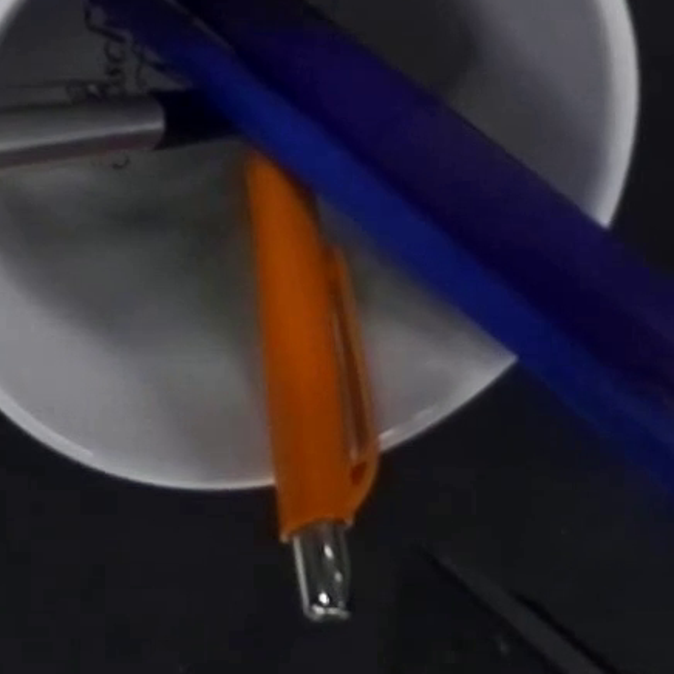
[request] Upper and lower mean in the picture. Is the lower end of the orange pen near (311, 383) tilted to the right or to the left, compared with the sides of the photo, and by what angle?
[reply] 6° to the right
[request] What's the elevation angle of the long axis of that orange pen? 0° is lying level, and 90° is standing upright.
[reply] 51°
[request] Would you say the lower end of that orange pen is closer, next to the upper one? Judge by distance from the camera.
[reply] yep
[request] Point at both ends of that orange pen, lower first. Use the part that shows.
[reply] (337, 619) and (286, 144)
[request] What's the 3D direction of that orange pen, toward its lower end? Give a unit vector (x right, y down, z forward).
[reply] (0.12, 0.92, -0.37)
